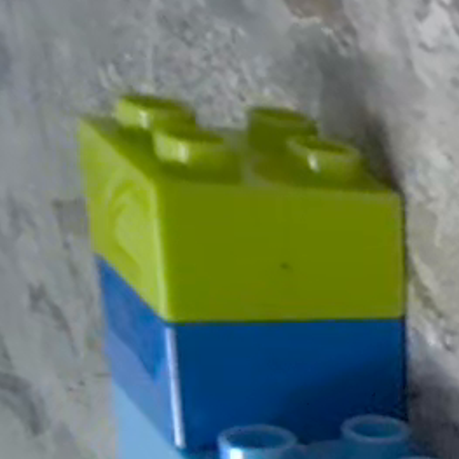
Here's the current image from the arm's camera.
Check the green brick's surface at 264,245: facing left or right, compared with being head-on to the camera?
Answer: Right
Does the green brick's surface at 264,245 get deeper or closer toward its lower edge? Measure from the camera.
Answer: Deeper
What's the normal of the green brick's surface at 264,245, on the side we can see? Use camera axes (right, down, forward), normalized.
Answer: [0.26, 0.27, -0.93]
